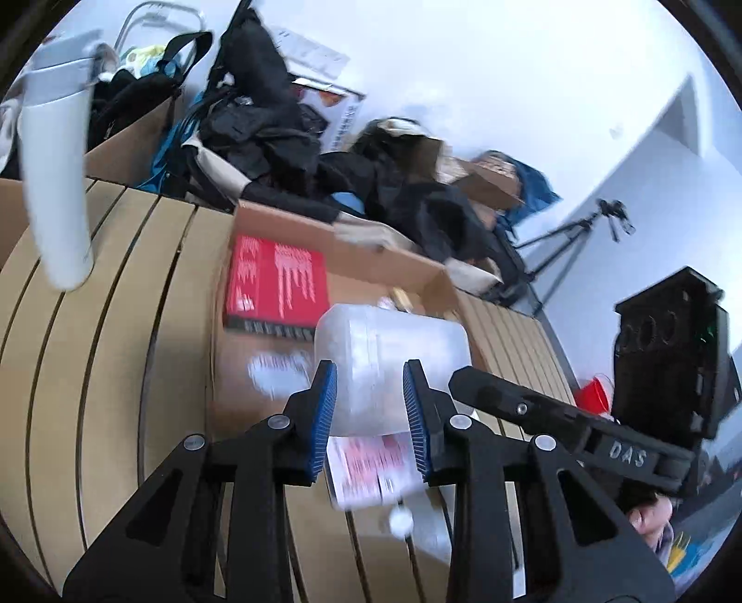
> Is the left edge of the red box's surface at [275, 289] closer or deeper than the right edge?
Closer
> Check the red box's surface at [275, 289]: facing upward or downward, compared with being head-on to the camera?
Upward
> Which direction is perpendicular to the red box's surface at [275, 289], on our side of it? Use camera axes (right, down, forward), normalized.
(0.53, -0.55, -0.64)
